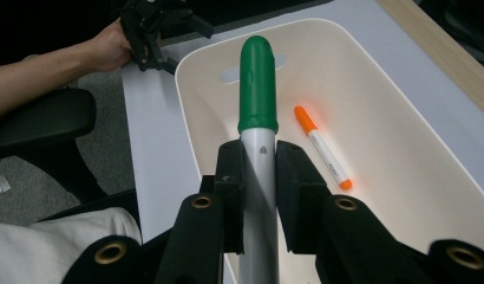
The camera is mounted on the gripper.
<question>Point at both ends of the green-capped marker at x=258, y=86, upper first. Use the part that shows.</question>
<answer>x=257, y=35 and x=258, y=132</answer>
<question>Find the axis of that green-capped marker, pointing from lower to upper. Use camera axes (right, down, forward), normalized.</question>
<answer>x=0.01, y=-0.95, z=0.32</answer>
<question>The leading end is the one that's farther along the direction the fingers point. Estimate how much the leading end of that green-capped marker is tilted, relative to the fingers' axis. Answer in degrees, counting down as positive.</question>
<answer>-54</answer>
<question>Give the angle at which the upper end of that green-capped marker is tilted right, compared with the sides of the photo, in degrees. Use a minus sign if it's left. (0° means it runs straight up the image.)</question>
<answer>-1</answer>
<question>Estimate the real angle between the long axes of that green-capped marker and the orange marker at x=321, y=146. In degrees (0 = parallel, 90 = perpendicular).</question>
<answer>26°.</answer>
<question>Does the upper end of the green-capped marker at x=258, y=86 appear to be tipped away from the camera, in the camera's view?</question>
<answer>Yep.</answer>
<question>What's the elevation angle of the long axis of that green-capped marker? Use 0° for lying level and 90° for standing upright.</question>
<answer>10°.</answer>
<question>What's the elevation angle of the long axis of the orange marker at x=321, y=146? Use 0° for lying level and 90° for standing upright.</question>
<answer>0°.</answer>
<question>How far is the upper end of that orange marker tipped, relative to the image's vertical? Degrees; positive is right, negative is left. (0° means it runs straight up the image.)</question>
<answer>-33</answer>
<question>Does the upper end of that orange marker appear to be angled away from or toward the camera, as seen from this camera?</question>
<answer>Away.</answer>
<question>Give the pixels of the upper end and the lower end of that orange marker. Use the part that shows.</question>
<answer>x=295, y=107 and x=348, y=188</answer>
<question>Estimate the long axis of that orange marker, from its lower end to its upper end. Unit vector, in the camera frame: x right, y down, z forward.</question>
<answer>x=-0.38, y=-0.81, z=0.45</answer>
